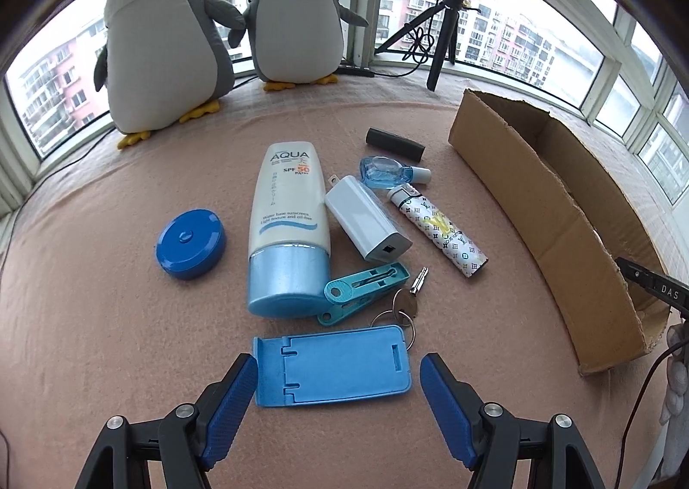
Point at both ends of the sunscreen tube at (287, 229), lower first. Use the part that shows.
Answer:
(284, 318) and (295, 141)
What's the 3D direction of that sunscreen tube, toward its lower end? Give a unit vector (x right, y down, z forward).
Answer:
[0.07, 0.81, -0.59]
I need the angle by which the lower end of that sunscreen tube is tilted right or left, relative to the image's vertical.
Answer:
4 degrees left
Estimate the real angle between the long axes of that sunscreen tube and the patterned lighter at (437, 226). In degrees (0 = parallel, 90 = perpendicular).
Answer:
32 degrees
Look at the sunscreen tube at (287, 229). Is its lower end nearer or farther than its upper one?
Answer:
Nearer
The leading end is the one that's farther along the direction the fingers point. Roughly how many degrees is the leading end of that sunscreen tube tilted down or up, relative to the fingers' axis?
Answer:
48 degrees up
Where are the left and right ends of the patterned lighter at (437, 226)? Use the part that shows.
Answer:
(393, 186) and (478, 270)
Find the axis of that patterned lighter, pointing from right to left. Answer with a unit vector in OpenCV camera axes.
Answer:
[-0.59, -0.68, 0.43]
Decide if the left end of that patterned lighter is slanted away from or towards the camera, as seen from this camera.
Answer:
Away
